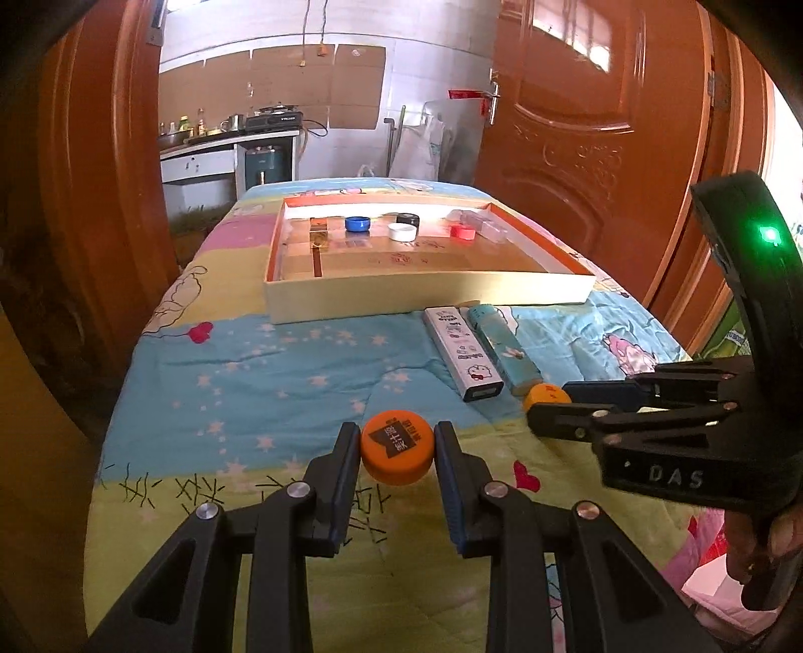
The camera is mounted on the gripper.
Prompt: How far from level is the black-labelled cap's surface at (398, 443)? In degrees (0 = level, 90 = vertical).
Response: 6 degrees

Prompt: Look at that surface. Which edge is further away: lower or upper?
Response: upper

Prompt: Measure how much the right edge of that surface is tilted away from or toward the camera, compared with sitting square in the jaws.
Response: 0 degrees

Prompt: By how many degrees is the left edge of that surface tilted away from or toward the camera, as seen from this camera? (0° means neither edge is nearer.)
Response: 0 degrees

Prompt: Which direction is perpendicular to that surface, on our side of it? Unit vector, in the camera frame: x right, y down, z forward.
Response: [0.01, -0.78, -0.63]

